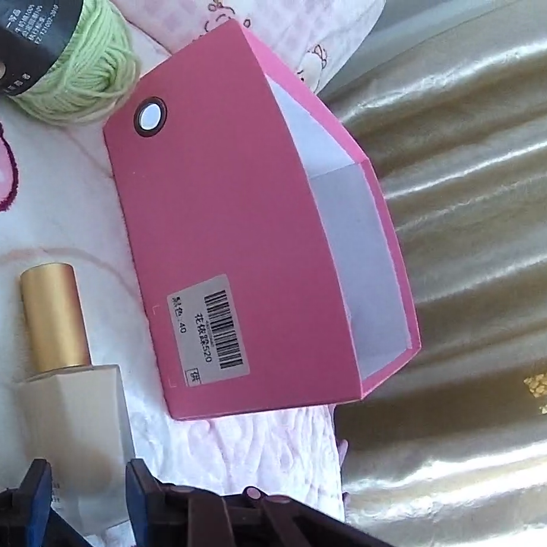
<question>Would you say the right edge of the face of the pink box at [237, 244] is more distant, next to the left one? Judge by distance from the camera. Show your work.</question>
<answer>Normal (right, down, forward): [-0.42, -0.06, -0.91]
Result: Nope</answer>
